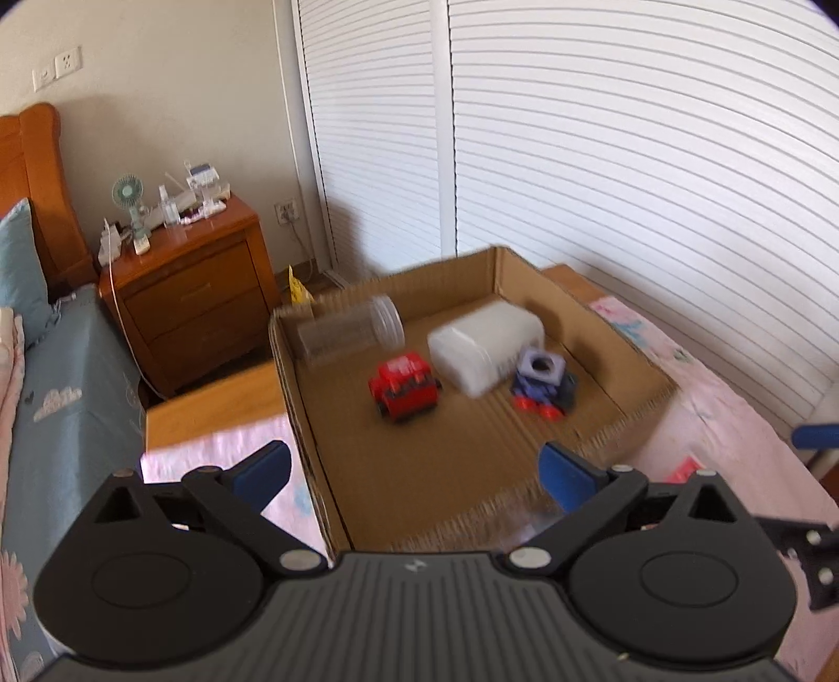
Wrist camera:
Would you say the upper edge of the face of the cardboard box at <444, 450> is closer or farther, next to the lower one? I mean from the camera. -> farther
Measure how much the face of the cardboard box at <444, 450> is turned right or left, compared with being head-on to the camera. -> left by 1°
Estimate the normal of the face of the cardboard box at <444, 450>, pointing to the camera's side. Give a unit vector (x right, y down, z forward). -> [-0.06, -0.73, -0.68]
